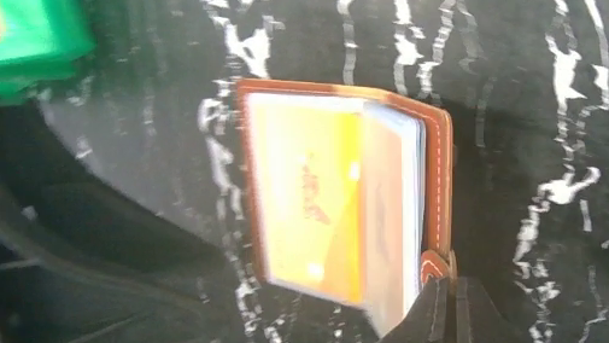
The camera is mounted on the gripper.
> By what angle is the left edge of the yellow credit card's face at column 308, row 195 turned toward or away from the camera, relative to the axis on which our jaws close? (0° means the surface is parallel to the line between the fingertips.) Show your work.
Normal (right, down, forward): [-0.72, 0.23, -0.66]
Line between the fingertips: [0.96, -0.02, -0.27]
Result: 31 degrees away from the camera
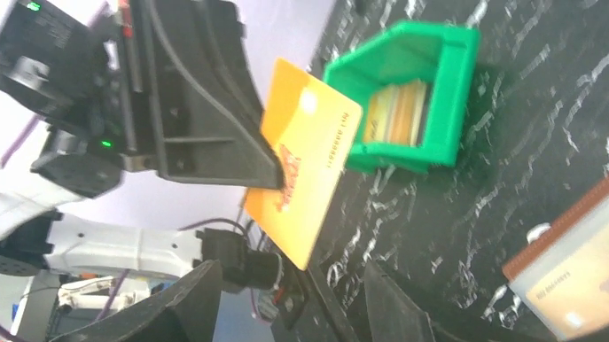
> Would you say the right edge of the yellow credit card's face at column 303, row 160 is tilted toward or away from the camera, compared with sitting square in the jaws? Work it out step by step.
Normal (right, down, forward): [-0.75, 0.12, -0.65]
Line between the fingertips: [1.00, 0.00, 0.03]
Result: toward the camera
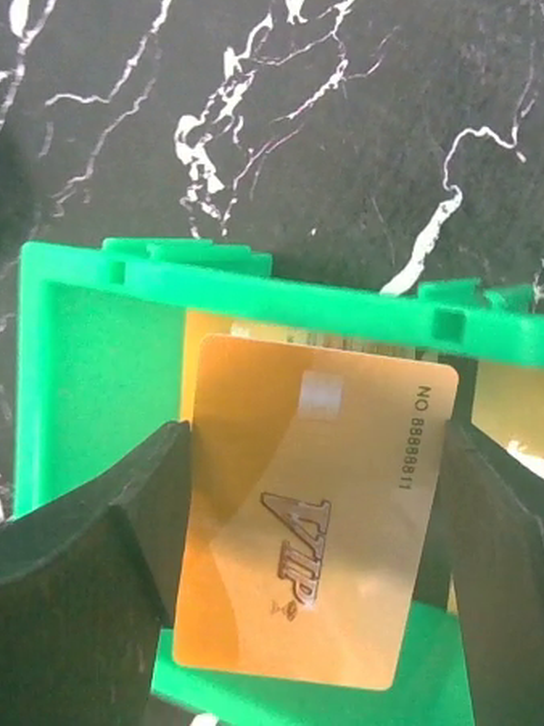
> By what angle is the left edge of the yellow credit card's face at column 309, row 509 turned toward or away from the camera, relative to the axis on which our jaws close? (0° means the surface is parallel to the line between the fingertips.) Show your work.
Normal (right, down, forward): [-0.10, 0.33, -0.94]
Line between the fingertips: [1.00, -0.01, -0.07]
Result: 2 degrees away from the camera
